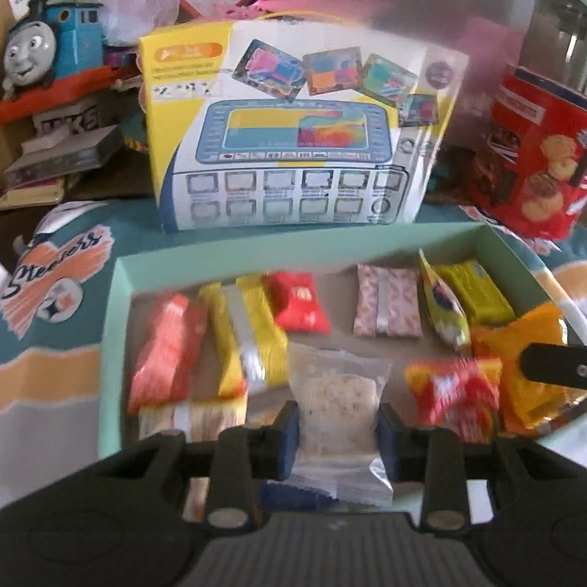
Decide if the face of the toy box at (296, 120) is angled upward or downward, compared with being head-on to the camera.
down
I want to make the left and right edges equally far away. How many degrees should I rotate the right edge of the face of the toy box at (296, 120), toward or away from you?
turn it 7 deg toward me
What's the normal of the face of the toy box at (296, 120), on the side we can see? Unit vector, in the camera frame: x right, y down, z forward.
[0.12, 0.74, -0.66]
